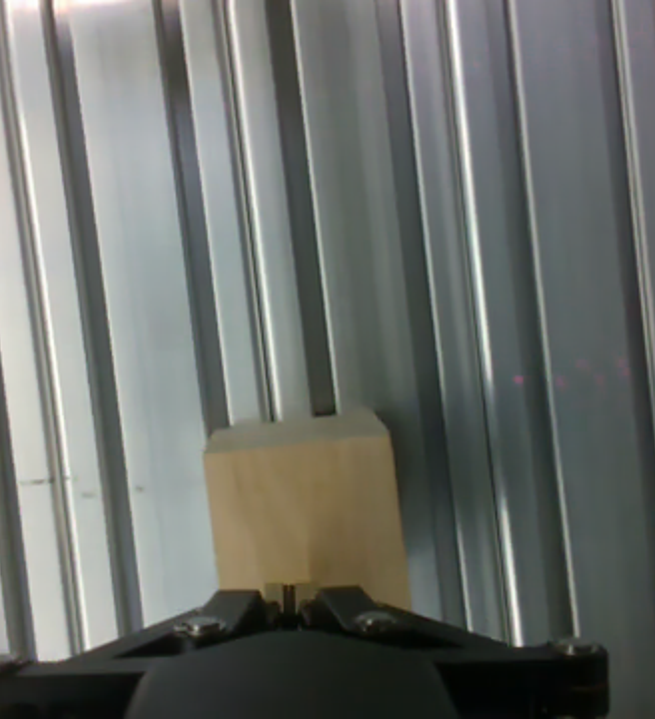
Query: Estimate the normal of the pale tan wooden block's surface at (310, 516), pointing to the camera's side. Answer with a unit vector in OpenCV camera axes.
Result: (0.03, 0.00, -1.00)
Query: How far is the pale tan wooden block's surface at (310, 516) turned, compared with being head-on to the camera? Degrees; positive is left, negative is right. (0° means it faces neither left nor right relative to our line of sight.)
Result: -1
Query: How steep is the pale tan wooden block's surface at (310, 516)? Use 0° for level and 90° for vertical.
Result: 3°
